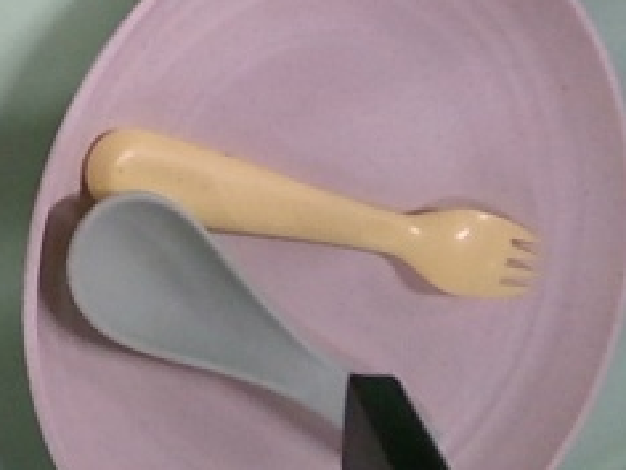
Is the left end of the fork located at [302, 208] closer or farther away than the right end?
closer
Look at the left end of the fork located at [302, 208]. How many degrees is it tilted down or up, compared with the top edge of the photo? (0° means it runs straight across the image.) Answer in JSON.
{"direction": "up", "degrees": 15}
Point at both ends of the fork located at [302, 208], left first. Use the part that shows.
[88, 150] and [536, 272]
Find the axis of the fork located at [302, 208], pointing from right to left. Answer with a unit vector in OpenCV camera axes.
(-0.77, -0.19, -0.61)
